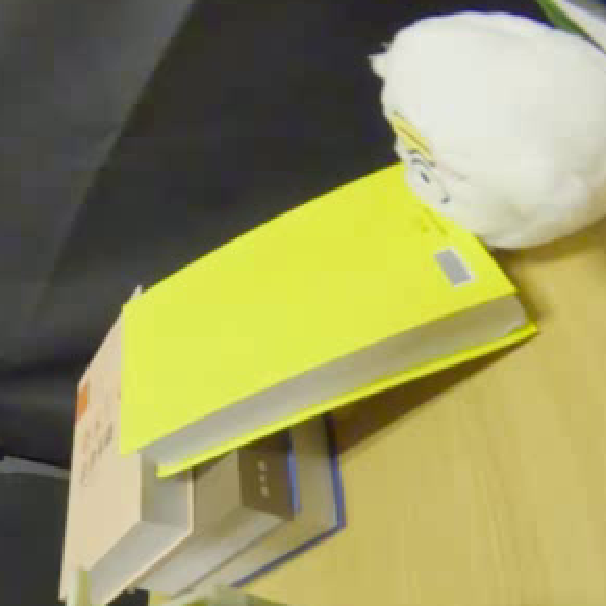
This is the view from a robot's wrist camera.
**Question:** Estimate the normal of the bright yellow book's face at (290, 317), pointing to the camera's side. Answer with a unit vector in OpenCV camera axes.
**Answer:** [-0.50, -0.60, -0.62]

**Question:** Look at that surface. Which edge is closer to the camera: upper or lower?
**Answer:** the lower edge

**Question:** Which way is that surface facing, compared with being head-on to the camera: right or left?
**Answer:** left

